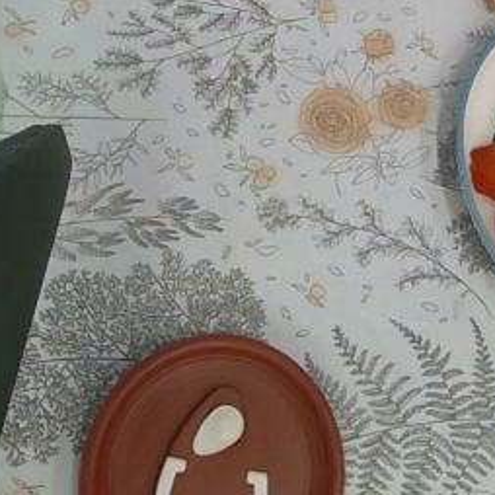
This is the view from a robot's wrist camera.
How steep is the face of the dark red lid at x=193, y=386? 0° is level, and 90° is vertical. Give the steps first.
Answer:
Normal (right, down, forward): x=0.15, y=-0.23, z=-0.96
Up: x=0.13, y=-0.21, z=-0.97
Result: 2°
